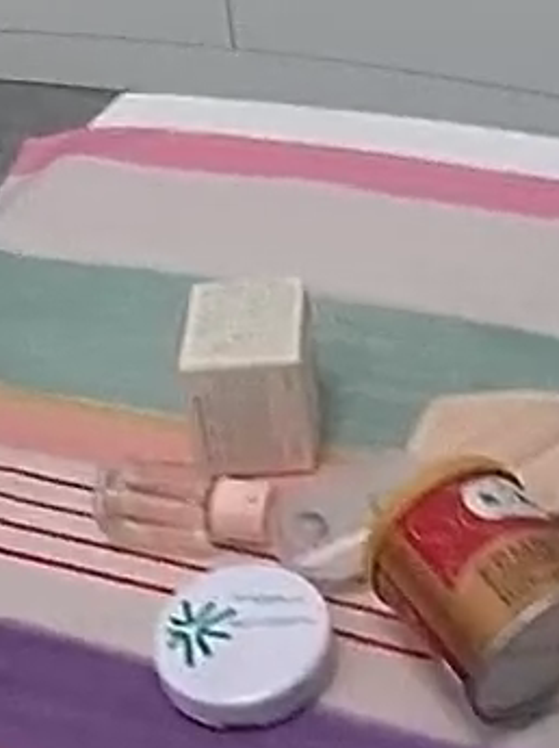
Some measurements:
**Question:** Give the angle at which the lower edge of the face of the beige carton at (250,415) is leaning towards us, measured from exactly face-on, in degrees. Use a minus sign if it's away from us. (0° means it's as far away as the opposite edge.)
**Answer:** -38

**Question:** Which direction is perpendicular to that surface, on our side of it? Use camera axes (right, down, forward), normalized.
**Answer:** x=-0.03, y=0.60, z=-0.80

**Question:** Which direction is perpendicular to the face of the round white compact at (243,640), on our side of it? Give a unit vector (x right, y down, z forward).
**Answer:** x=-0.11, y=-0.74, z=-0.66

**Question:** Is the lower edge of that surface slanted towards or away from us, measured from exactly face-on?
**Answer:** towards us

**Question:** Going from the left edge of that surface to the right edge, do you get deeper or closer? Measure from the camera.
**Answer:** closer

